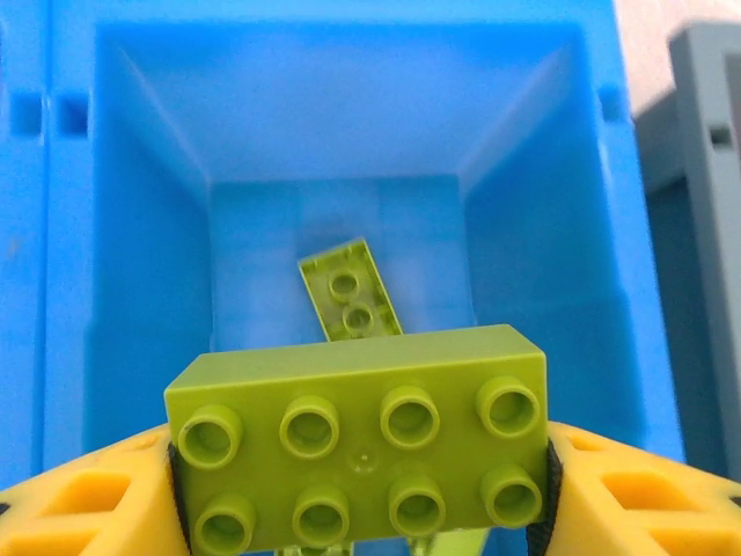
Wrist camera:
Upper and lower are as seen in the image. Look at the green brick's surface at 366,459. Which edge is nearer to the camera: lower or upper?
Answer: The upper edge.
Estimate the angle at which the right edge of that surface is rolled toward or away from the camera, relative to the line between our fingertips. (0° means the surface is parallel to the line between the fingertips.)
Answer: 3° away from the camera.
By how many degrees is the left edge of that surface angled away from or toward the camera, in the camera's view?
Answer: 3° toward the camera.
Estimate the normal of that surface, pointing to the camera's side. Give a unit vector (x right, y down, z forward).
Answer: (0.06, 0.14, -0.99)
